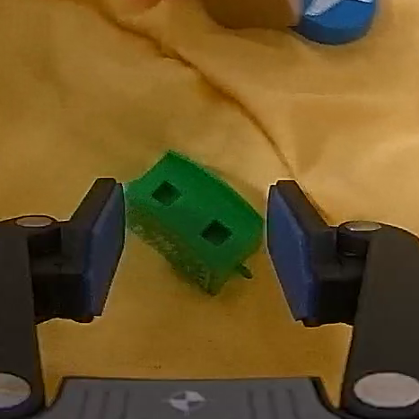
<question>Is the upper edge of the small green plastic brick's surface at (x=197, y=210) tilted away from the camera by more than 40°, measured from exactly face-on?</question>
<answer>Nope.</answer>
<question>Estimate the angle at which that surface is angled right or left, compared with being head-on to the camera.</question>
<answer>Right by 6°.</answer>
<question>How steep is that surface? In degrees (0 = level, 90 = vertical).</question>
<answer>3°.</answer>
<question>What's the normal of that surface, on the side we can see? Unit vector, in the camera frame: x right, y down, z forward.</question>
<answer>x=0.11, y=-0.41, z=-0.91</answer>
